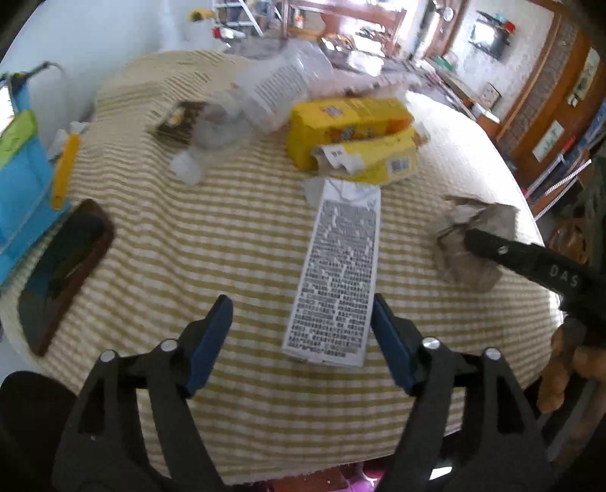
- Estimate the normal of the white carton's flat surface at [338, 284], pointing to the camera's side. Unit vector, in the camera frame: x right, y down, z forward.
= [-0.02, -0.43, -0.90]
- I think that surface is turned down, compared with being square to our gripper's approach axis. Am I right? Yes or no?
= No.
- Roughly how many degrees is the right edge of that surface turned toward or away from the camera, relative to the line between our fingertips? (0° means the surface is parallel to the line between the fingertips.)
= 2 degrees toward.
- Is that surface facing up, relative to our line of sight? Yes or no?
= Yes.
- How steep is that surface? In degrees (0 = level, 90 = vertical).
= 9 degrees.
